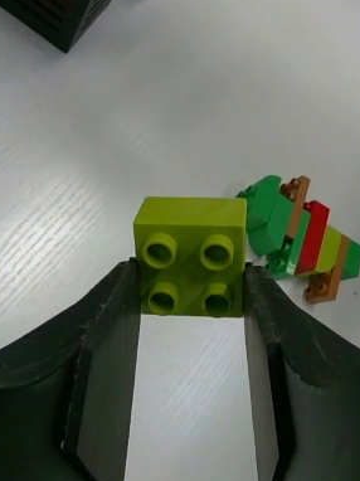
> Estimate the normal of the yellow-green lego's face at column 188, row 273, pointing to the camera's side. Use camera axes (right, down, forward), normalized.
[-0.13, 0.43, -0.90]
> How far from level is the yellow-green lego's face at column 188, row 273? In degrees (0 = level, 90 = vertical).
50 degrees
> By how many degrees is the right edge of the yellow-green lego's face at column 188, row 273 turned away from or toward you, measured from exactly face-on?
toward by 7 degrees
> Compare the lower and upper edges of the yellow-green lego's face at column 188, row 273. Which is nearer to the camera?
upper
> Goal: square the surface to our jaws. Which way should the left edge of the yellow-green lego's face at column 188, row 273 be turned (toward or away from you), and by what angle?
turn it toward me by 4 degrees
